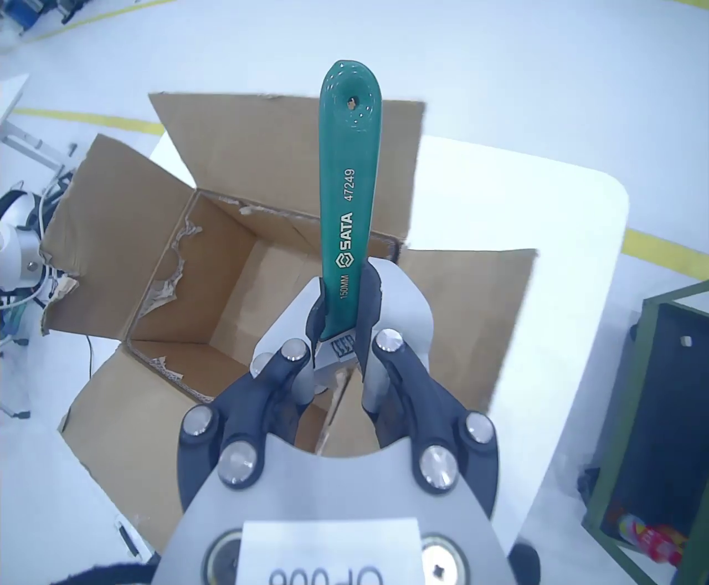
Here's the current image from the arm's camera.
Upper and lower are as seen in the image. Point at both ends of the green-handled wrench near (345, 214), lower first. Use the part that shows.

(338, 341) and (353, 61)

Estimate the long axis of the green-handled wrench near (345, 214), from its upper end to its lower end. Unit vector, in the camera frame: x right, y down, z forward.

(-0.07, 0.84, 0.54)

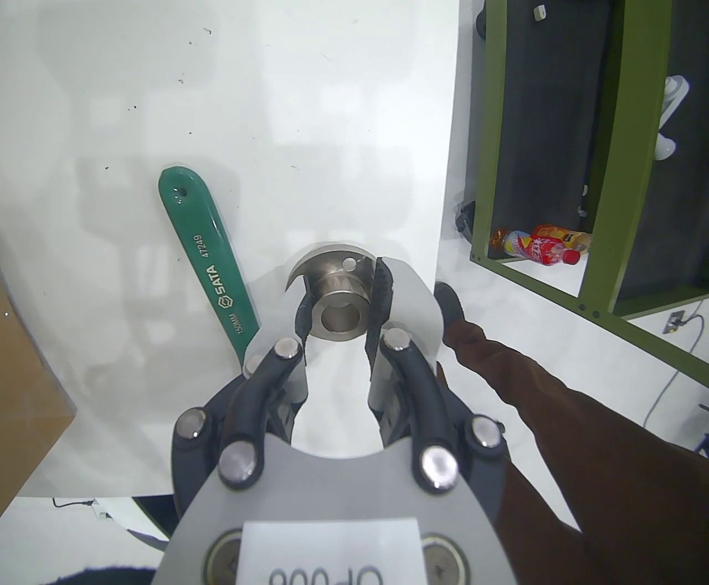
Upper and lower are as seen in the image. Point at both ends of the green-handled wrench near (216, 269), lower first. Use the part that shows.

(257, 358) and (171, 167)

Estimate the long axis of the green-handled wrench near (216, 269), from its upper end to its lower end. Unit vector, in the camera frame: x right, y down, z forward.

(0.21, 0.88, 0.43)

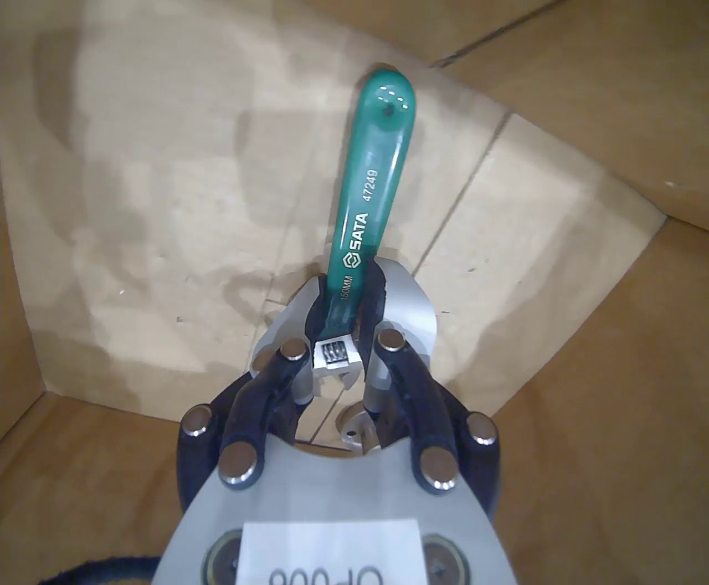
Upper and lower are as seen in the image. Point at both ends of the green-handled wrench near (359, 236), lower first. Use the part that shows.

(327, 377) and (394, 70)

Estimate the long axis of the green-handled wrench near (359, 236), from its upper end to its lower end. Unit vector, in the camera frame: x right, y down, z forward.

(-0.20, 0.86, 0.47)

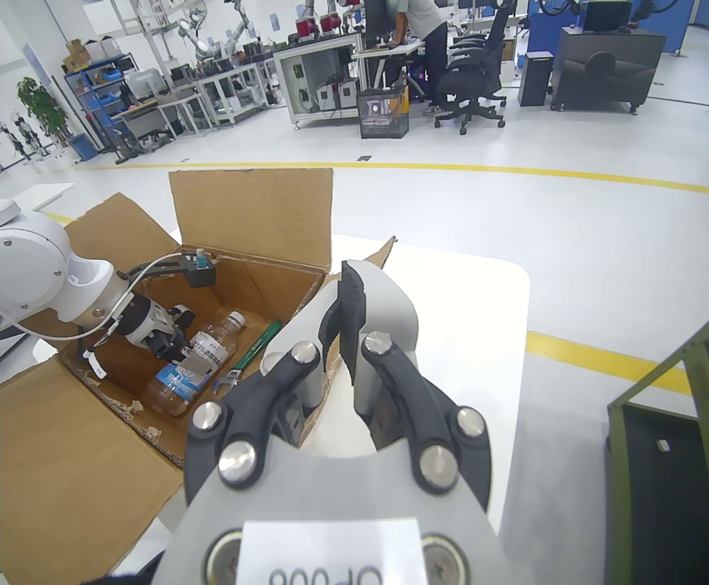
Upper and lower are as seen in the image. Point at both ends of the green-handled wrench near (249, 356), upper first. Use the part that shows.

(279, 321) and (216, 395)

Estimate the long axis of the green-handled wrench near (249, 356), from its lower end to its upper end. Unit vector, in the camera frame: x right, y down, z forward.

(0.48, -0.68, 0.56)

